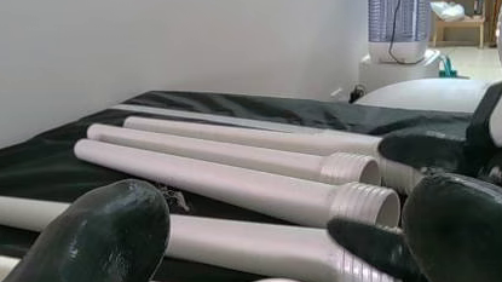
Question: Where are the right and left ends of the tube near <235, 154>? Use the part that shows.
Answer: <381, 178> and <87, 130>

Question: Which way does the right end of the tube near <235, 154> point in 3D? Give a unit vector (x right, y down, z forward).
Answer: [0.80, 0.11, -0.59]

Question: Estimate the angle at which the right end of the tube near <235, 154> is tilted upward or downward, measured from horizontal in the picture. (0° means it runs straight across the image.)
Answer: 9° down

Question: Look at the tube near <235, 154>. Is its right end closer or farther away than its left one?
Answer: closer

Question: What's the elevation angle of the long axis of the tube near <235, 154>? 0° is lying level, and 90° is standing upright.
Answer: 3°

